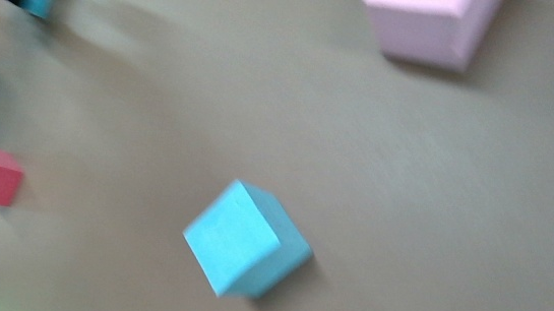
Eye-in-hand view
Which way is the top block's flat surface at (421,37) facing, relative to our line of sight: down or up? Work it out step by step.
Normal (right, down, forward): (-0.47, 0.87, -0.16)
Result: Down
